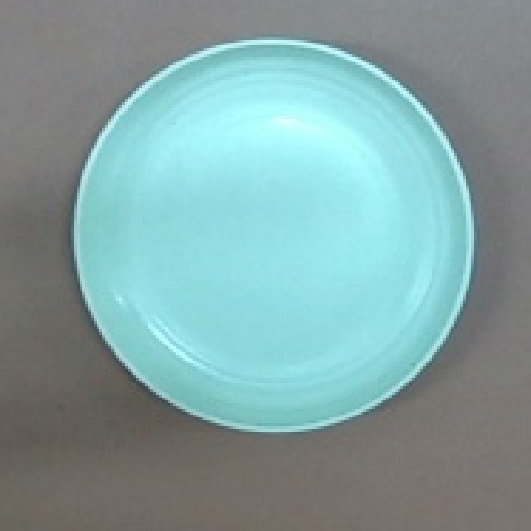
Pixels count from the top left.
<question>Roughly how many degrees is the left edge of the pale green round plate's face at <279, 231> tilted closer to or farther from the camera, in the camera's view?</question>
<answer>farther from the camera by 3 degrees</answer>
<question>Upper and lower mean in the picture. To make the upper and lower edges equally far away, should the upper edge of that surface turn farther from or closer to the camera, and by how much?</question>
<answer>turn it farther from the camera by 10 degrees</answer>
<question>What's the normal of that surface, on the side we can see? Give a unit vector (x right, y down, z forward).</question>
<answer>[-0.06, 0.21, -0.98]</answer>
